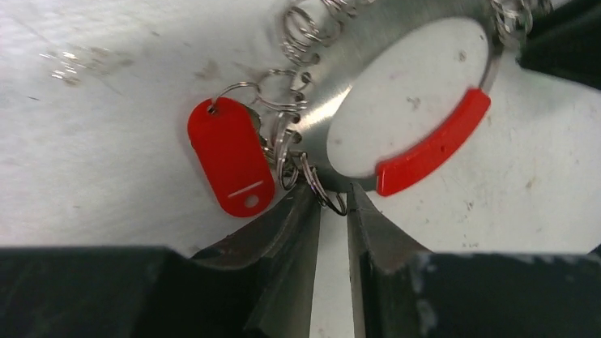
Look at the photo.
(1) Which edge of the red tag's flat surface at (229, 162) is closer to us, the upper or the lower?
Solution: upper
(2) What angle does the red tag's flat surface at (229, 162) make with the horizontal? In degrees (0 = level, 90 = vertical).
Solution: 1 degree
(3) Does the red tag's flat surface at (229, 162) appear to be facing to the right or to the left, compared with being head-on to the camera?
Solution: right
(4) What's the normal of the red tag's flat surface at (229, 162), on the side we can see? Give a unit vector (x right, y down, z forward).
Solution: (0.35, 0.28, -0.89)
